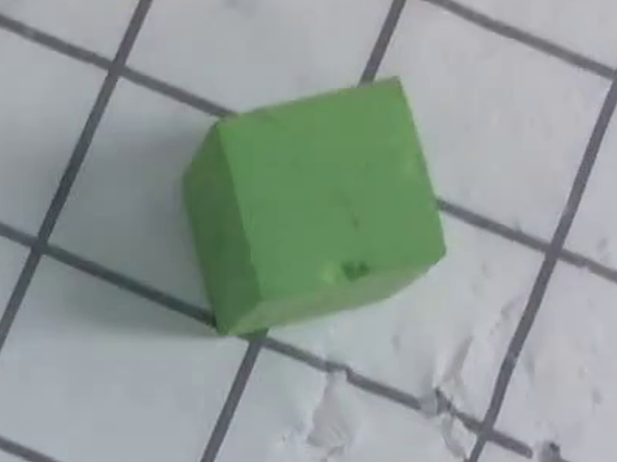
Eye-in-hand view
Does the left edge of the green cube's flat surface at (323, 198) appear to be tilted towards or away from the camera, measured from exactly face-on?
Towards.
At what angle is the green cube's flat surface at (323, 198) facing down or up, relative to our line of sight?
18 degrees up.
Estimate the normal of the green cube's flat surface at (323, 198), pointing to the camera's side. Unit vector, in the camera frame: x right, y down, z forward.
(0.26, -0.28, -0.93)
